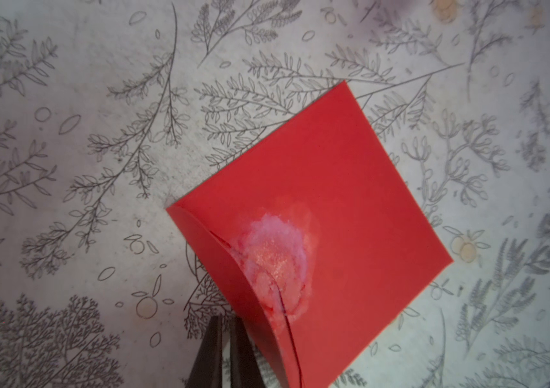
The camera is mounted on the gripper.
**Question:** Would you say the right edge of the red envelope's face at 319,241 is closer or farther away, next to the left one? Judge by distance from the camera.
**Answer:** farther away

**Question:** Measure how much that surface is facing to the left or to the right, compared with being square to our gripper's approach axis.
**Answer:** to the right by 10 deg

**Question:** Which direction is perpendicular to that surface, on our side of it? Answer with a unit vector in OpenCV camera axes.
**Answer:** [0.34, -0.06, -0.94]

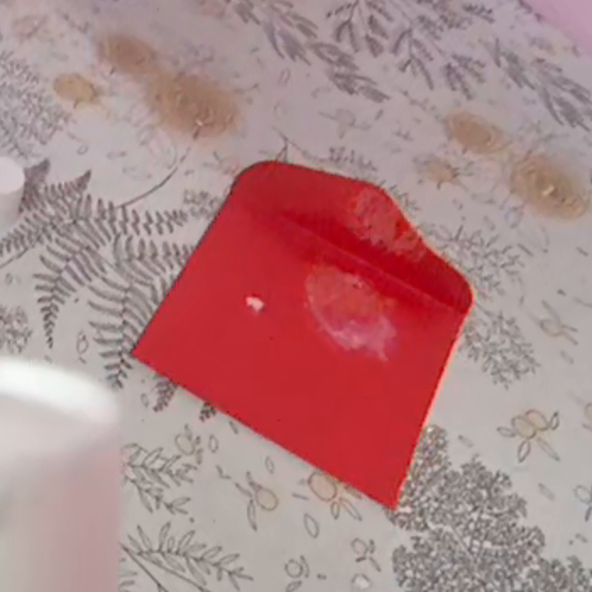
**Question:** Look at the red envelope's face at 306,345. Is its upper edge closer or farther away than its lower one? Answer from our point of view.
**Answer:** farther away

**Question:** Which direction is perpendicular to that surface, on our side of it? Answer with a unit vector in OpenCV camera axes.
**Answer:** [0.34, -0.64, -0.69]

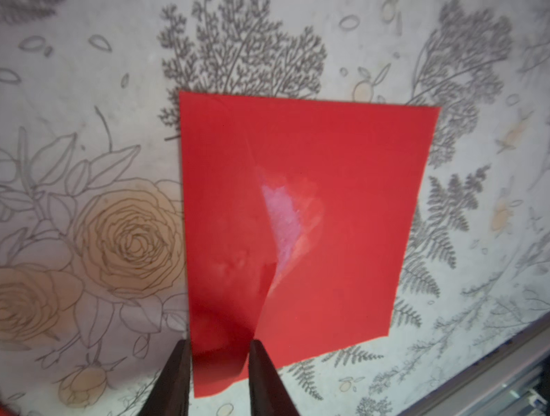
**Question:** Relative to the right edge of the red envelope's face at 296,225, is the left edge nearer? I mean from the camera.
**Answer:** yes

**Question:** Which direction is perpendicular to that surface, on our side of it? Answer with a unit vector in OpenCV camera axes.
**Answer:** [0.47, 0.24, -0.85]

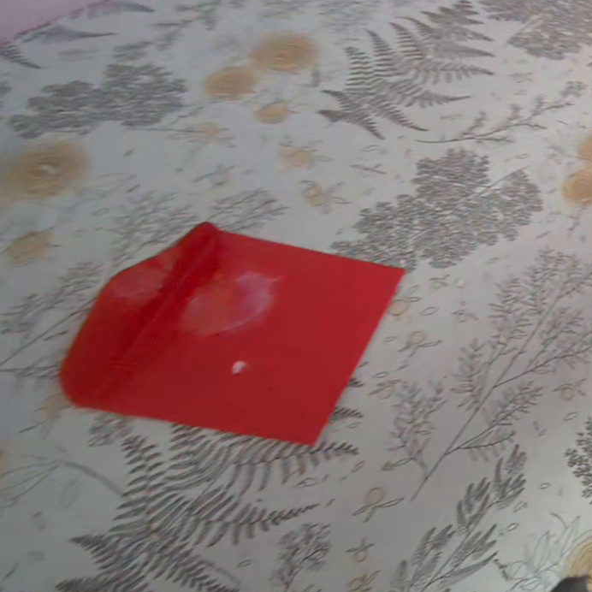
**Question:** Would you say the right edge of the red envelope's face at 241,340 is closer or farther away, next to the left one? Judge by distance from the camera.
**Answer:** closer

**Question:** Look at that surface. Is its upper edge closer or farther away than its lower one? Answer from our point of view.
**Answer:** farther away

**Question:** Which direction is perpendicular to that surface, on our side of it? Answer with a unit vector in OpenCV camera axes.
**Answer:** [-0.38, -0.48, -0.79]

